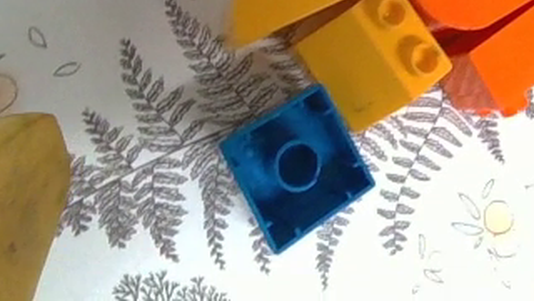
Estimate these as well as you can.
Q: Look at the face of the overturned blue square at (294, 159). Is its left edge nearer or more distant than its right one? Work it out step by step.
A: Normal (right, down, forward): (0.17, -0.03, -0.98)
Result: Nearer.
